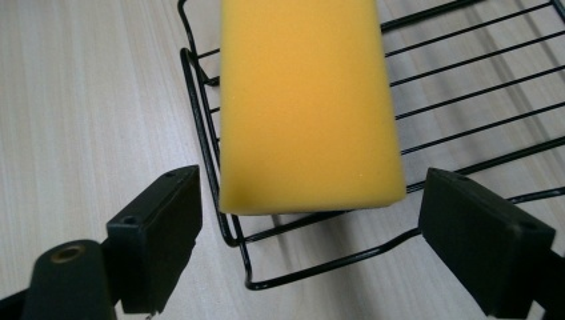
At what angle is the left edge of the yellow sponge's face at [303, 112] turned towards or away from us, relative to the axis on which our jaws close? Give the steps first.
Normal (right, down, forward): (-0.06, -0.20, -0.98)
Line between the fingertips: (1.00, 0.01, 0.01)
Result: 4° away.
